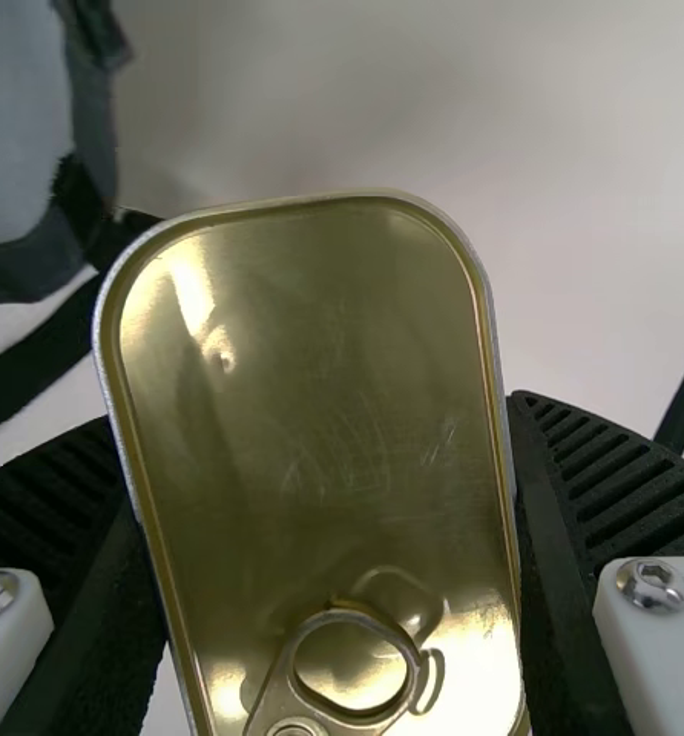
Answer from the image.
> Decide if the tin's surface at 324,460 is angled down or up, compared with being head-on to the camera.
down
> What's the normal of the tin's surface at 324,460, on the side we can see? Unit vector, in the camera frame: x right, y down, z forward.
[0.02, 0.08, -1.00]
